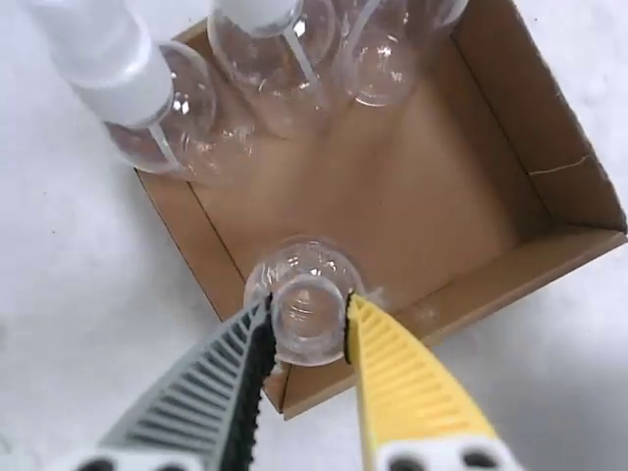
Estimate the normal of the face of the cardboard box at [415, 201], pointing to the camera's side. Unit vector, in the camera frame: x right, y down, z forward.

(-0.01, 0.00, -1.00)

